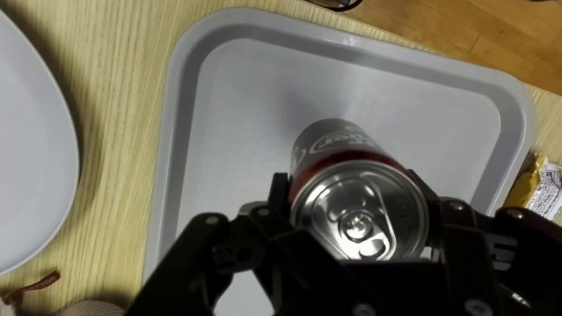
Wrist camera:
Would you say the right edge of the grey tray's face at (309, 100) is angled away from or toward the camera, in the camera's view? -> Away.
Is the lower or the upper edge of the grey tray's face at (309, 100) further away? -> Lower.
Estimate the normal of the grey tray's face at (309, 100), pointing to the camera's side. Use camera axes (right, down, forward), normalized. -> x=0.08, y=0.33, z=-0.94
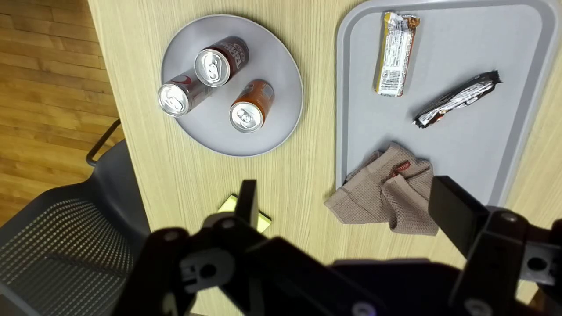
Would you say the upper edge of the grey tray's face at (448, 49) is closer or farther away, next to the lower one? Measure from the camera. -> Closer.
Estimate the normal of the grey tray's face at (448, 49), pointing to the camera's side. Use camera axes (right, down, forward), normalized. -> x=-0.19, y=0.51, z=-0.84
